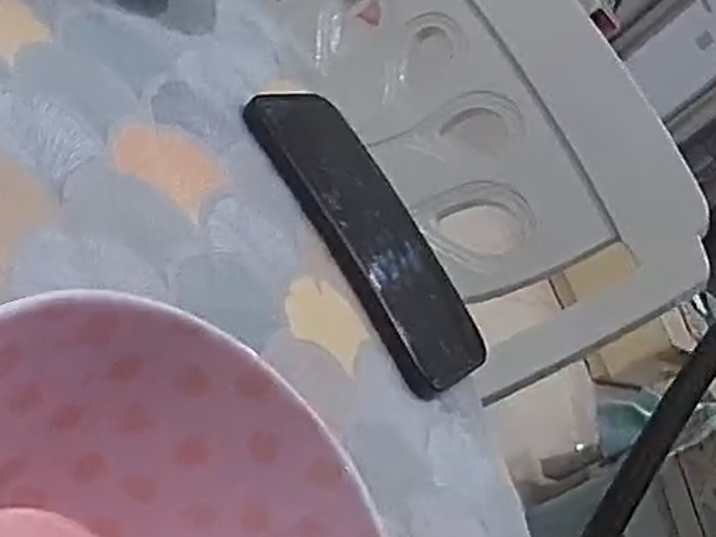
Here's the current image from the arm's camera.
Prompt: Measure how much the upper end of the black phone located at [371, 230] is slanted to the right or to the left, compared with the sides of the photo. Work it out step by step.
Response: Ends: upper [273, 85]; lower [457, 383]
Result: Left by 32 degrees

